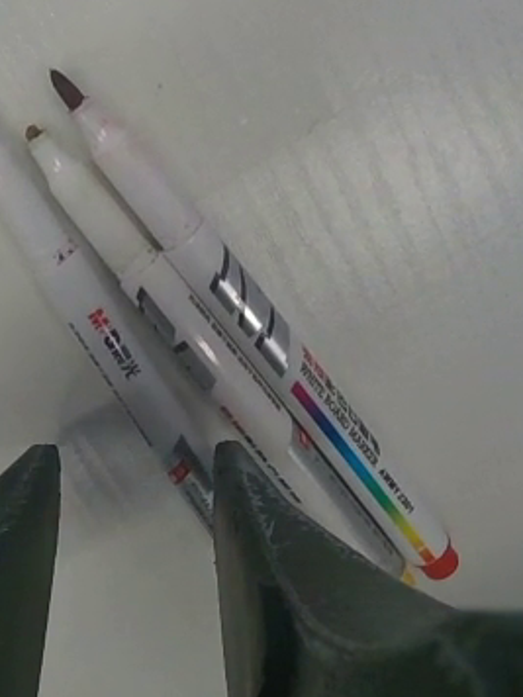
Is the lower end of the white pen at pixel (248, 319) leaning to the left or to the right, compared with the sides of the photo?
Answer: right
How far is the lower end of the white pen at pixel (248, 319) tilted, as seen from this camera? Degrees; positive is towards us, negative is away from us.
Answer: -26
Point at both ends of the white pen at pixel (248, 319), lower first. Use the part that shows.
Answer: (448, 576) and (53, 71)
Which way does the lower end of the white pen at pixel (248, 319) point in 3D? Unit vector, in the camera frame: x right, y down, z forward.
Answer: x=0.56, y=0.72, z=0.41
